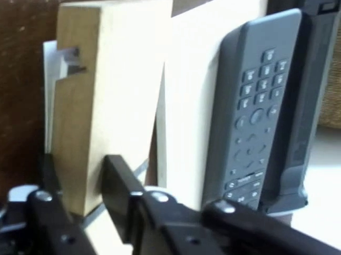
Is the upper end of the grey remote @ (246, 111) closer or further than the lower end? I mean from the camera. Closer
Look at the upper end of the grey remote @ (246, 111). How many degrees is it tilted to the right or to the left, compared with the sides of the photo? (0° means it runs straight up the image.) 10 degrees to the right
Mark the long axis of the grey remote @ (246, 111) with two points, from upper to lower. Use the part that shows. (265, 8) and (229, 208)
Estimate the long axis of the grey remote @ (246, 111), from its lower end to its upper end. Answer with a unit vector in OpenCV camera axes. (0.07, -0.89, -0.45)
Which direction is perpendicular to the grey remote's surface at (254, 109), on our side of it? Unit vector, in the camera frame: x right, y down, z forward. (0.63, 0.40, -0.67)
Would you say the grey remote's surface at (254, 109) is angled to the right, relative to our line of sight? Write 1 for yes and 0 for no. 1
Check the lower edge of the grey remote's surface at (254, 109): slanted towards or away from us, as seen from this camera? Away from us
